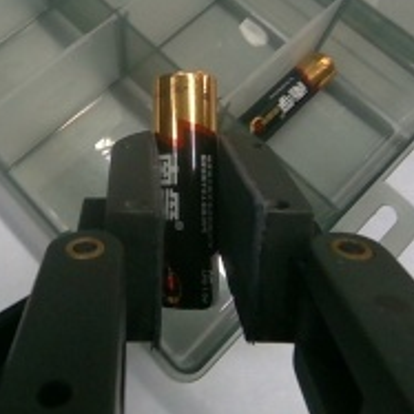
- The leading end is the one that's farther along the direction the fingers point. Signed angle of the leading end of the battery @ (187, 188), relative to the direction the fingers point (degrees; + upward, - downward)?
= 62
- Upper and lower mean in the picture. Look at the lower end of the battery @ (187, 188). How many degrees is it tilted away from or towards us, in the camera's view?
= towards by 6°
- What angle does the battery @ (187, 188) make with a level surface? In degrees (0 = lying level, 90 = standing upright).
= 11°
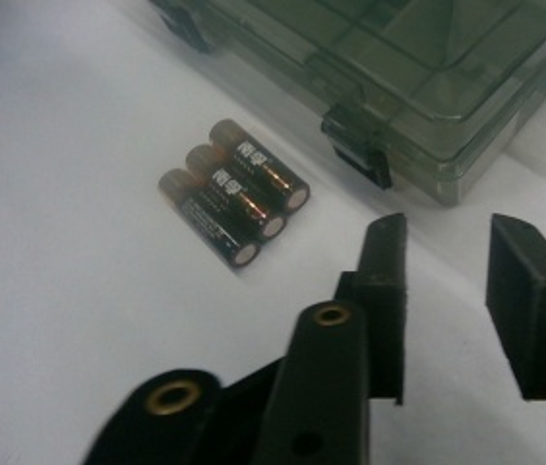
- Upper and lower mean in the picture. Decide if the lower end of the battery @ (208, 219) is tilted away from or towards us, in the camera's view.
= towards
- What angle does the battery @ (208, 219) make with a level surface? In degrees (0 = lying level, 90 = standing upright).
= 1°
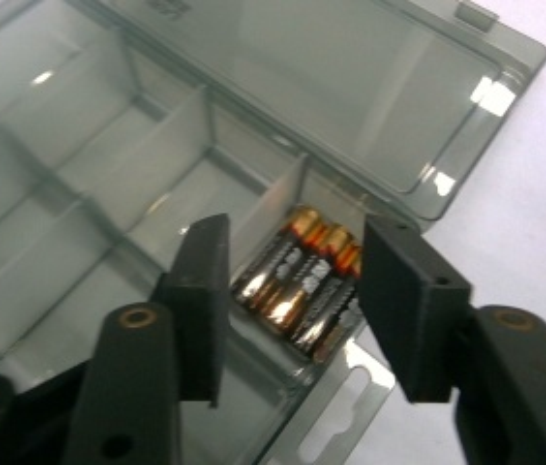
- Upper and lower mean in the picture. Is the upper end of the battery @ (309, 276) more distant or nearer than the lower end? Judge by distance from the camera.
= more distant
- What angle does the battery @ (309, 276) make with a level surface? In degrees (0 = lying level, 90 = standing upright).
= 3°
